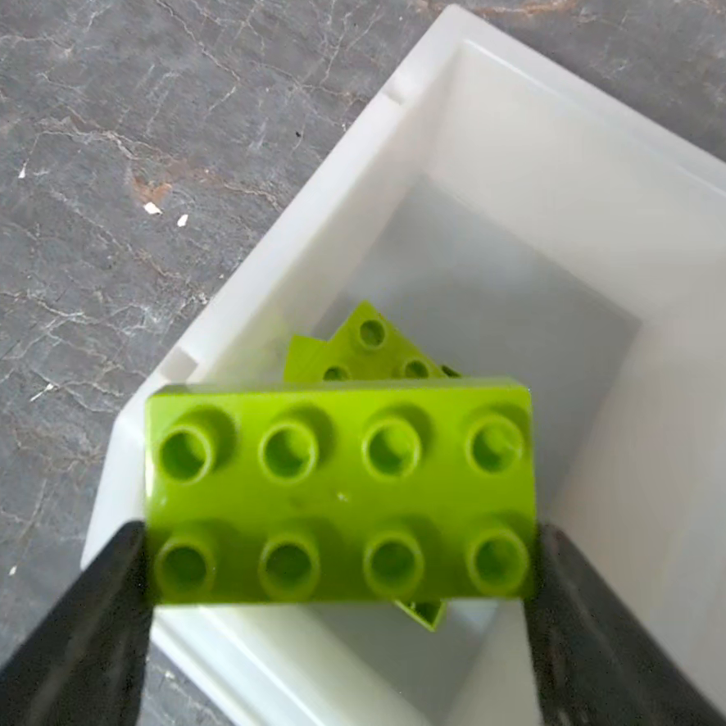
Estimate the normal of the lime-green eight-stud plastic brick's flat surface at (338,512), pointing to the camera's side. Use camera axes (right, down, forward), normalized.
[0.02, 0.13, -0.99]

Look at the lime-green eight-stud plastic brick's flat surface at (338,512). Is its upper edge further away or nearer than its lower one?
Nearer.

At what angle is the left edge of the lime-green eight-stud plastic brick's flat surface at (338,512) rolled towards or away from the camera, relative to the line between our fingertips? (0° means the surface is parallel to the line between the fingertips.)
Away by 1°.

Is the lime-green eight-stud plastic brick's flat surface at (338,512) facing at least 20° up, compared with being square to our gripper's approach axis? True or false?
True.

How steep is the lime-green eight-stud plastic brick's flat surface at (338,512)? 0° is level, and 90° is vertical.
17°.

